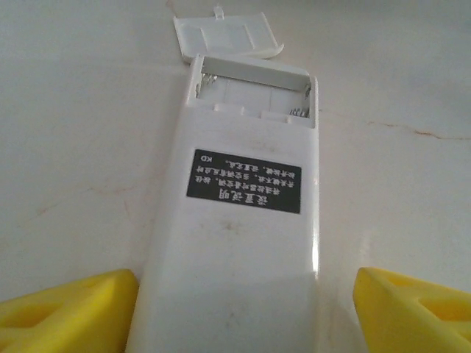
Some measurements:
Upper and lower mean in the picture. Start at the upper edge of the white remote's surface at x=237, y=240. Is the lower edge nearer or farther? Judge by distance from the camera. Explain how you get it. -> Normal (right, down, forward): [0.12, -0.35, -0.93]
Result: Nearer.
